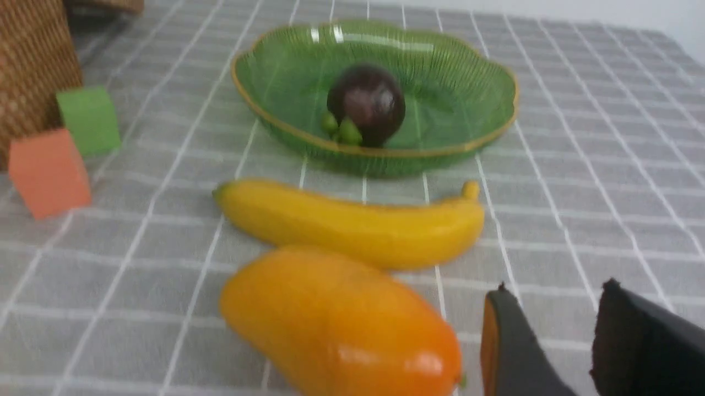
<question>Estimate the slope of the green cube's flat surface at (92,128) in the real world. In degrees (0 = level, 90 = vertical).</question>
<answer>87 deg</answer>
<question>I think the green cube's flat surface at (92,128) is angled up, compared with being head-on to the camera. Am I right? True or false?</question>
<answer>false</answer>
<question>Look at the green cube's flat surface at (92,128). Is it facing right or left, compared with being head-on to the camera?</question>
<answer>right</answer>
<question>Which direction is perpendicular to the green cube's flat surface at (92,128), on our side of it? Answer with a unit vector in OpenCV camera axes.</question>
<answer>[0.53, 0.52, -0.67]</answer>
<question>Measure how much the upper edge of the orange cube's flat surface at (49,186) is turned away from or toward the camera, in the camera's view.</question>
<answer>34 deg toward the camera</answer>
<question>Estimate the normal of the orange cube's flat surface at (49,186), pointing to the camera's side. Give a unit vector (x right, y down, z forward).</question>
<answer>[0.58, 0.56, -0.59]</answer>
